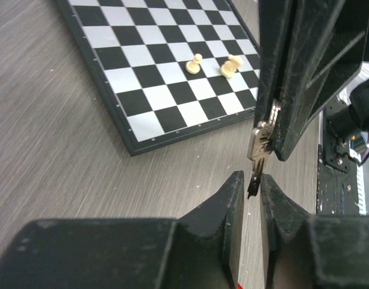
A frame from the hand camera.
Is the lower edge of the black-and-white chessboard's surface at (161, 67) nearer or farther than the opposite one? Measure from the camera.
nearer

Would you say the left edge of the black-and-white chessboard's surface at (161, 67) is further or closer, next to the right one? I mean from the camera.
closer

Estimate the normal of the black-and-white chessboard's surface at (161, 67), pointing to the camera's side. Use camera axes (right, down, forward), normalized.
x=0.30, y=-0.40, z=-0.86

